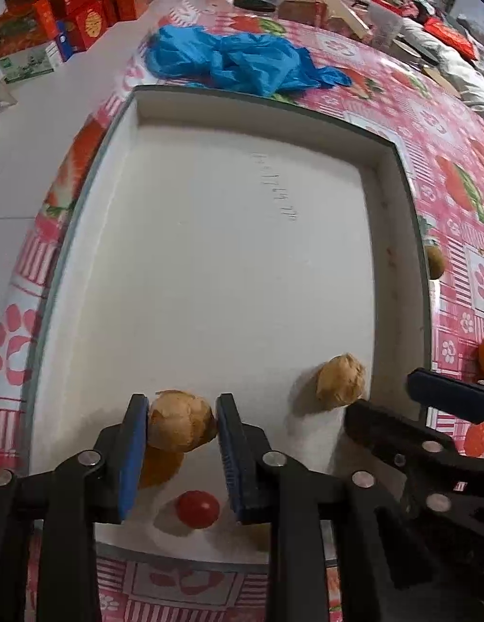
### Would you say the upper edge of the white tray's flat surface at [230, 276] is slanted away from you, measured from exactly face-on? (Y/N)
Y

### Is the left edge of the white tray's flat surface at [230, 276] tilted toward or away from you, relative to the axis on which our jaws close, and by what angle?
Away by 2°.

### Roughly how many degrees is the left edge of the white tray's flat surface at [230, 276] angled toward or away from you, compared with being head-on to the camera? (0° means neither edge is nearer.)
Toward by 8°.

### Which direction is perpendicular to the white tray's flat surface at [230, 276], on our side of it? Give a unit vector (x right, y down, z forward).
x=0.18, y=-0.24, z=-0.96

